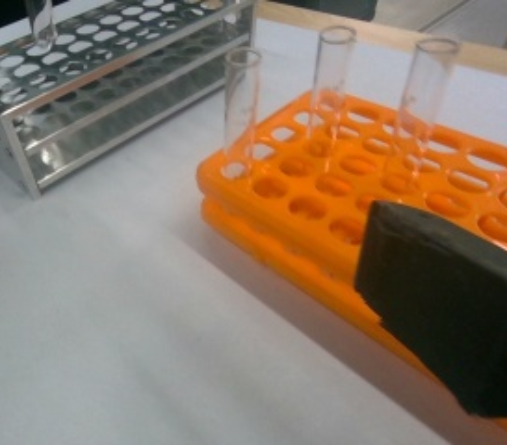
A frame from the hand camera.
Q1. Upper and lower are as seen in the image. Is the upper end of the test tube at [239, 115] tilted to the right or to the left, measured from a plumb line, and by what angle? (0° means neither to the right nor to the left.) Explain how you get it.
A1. Ends: upper [244, 47]; lower [235, 179]
Axis, lower to upper (right, down, forward): (0.08, -0.68, -0.73)
Up: (0.08, -0.69, -0.72)
Result: 0 degrees

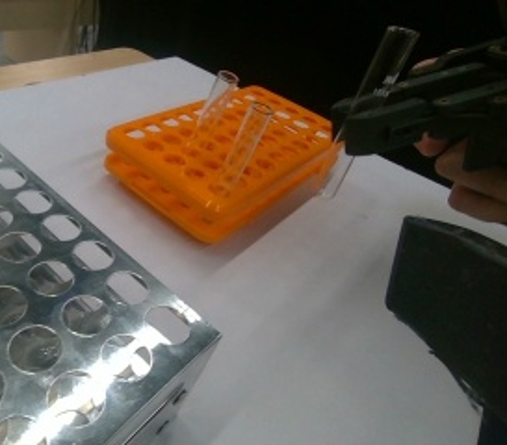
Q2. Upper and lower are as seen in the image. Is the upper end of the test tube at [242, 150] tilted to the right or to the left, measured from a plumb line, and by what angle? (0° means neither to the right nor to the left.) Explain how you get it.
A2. Ends: upper [265, 104]; lower [220, 194]
Axis, lower to upper (right, down, forward): (0.41, -0.70, -0.59)
Up: (0.35, -0.74, -0.58)
Result: 4 degrees to the right

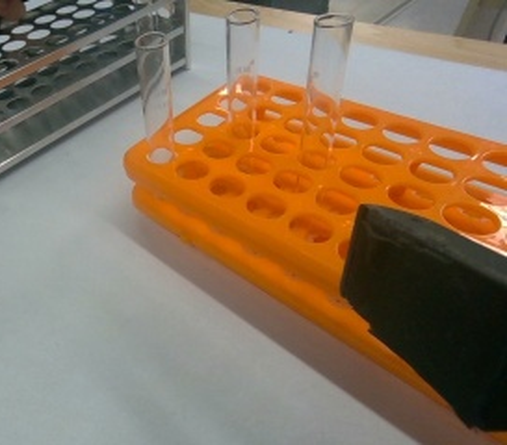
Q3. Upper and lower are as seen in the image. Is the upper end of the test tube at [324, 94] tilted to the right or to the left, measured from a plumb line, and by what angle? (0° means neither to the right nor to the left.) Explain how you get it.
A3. Ends: upper [334, 13]; lower [315, 168]
Axis, lower to upper (right, down, forward): (-0.02, -0.63, -0.77)
Up: (0.10, -0.69, -0.72)
Result: 5 degrees to the left

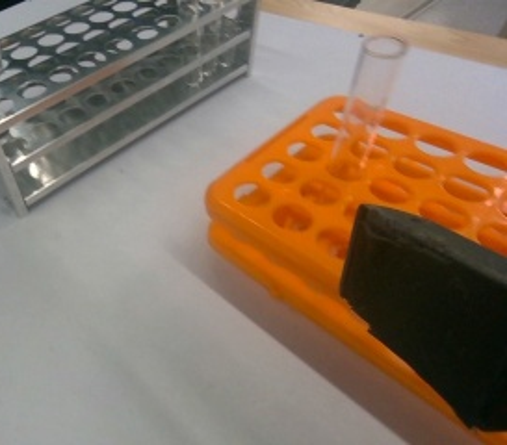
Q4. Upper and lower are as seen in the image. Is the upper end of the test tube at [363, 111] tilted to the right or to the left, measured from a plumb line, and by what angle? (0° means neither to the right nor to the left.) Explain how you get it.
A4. Ends: upper [385, 36]; lower [344, 179]
Axis, lower to upper (right, down, forward): (-0.01, -0.51, -0.86)
Up: (0.13, -0.66, -0.74)
Result: 4 degrees to the left

